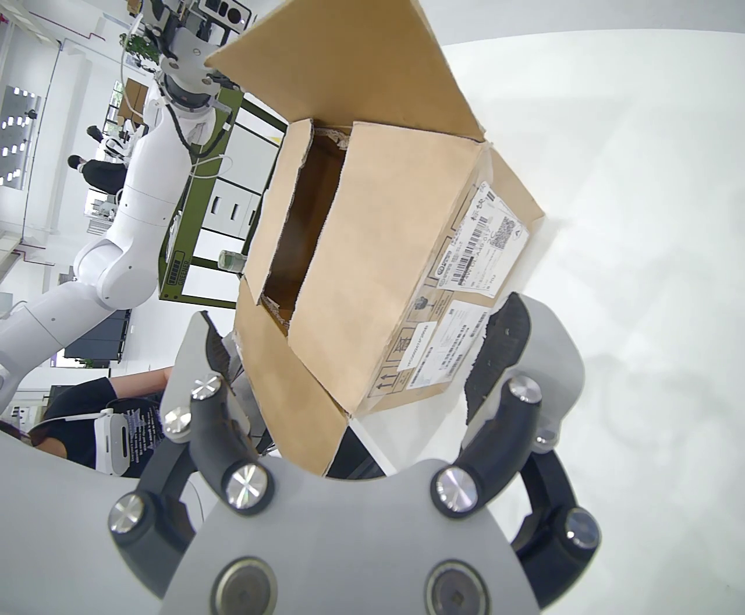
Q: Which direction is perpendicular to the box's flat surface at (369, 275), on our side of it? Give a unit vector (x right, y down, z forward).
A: (-0.67, -0.04, -0.74)
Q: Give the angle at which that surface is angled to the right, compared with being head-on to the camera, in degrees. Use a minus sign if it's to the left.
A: -43
